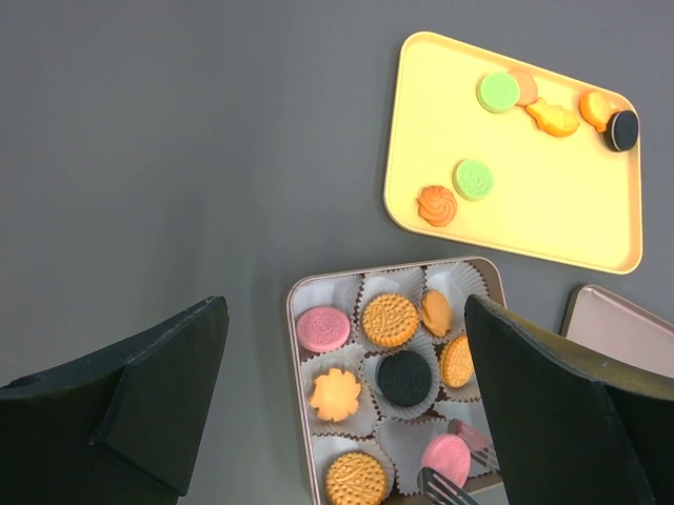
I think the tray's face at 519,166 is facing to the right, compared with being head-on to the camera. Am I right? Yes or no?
yes
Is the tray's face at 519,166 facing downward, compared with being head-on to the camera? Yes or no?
no
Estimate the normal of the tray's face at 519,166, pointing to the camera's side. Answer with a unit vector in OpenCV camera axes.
[0.24, -0.17, -0.96]
